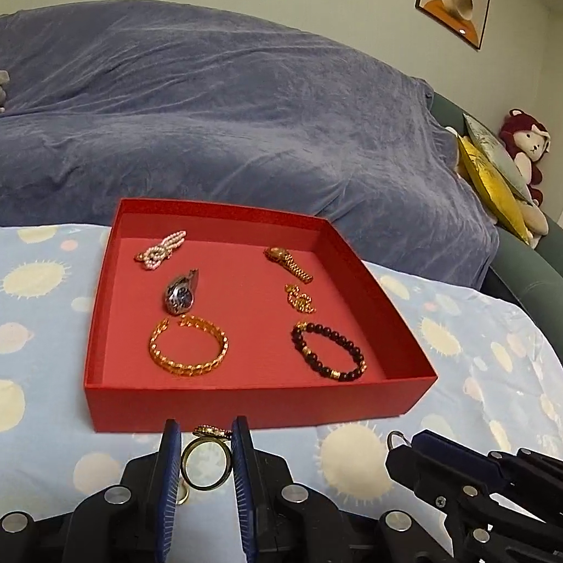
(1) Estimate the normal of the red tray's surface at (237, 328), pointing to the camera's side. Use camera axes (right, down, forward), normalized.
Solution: [0.29, -0.79, -0.54]
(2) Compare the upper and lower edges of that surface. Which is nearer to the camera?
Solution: Lower.
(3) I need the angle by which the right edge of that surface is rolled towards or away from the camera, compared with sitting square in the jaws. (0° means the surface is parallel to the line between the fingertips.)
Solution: 8° away.
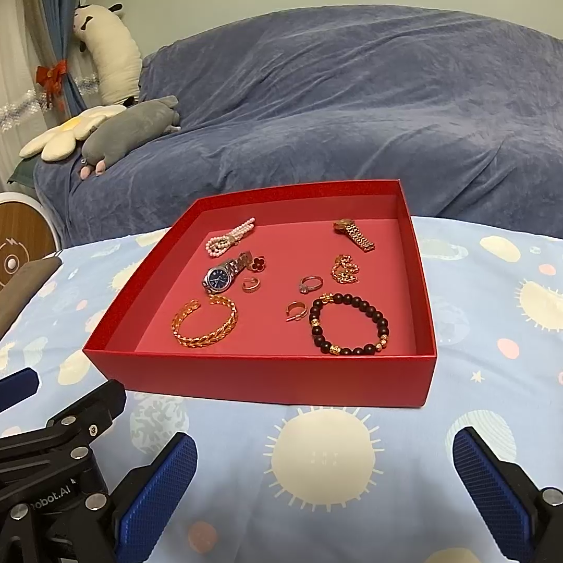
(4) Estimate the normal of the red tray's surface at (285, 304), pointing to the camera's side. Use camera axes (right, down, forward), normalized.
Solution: [-0.20, -0.77, -0.60]
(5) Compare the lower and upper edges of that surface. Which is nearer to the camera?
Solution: Lower.
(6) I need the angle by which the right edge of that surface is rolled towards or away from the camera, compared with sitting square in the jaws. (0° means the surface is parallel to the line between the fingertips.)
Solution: 7° towards.
